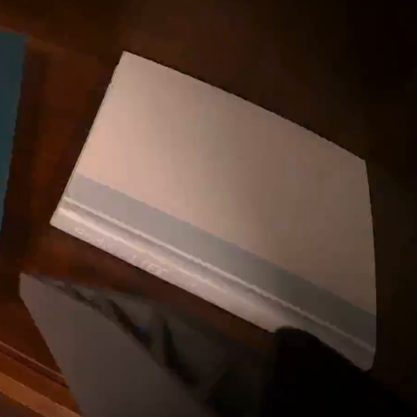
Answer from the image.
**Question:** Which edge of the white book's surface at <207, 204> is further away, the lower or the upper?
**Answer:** The upper edge.

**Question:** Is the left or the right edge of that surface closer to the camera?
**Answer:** The left edge.

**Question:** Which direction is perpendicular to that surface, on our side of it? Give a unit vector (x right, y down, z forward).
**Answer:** (0.49, -0.54, -0.68)

